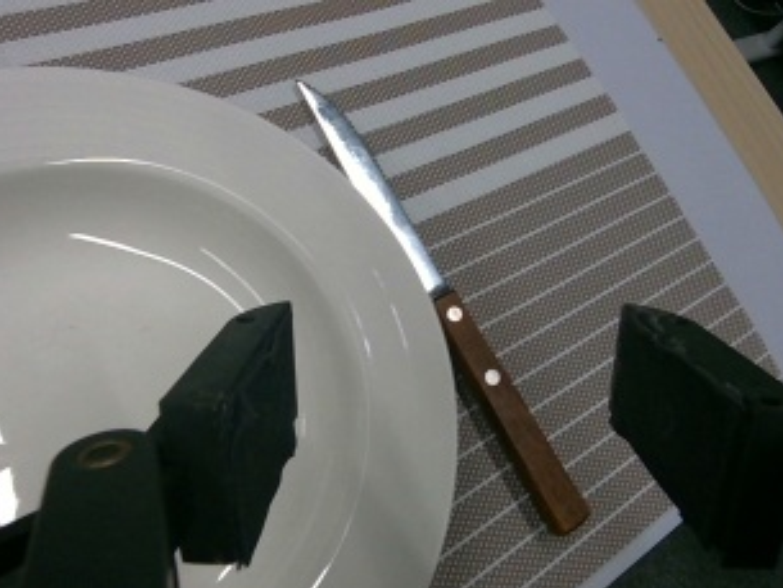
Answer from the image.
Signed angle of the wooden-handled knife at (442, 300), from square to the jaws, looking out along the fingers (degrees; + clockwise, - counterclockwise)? -33
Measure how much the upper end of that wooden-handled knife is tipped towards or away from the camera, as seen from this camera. 10° away
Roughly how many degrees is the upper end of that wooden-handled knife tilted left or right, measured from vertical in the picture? 31° left
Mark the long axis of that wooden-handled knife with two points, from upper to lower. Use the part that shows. (310, 76) and (577, 527)
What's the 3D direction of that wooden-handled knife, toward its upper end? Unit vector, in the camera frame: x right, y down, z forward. (-0.49, -0.85, 0.20)
